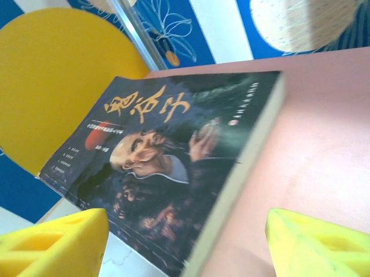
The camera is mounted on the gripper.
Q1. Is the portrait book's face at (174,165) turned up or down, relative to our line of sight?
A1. Up.

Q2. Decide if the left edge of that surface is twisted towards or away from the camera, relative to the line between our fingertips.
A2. Away.

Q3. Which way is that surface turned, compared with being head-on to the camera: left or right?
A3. Left.

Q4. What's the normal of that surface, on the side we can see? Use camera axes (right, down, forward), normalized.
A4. [-0.45, -0.63, -0.63]

